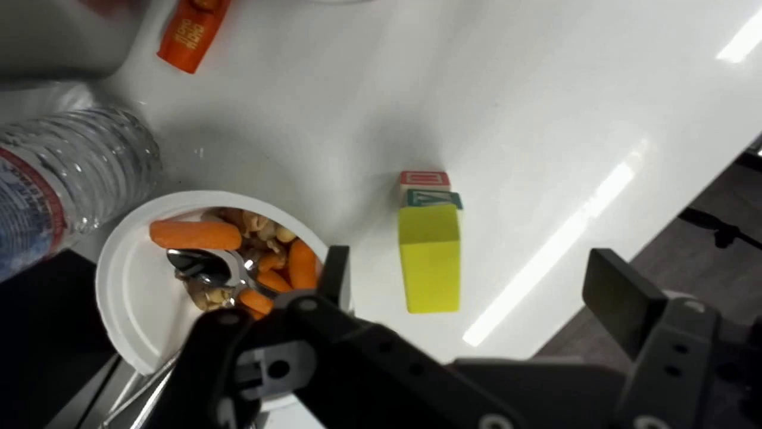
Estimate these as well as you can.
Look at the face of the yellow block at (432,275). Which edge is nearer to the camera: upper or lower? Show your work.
Normal (right, down, forward): [-0.10, 0.55, -0.83]
Result: the upper edge
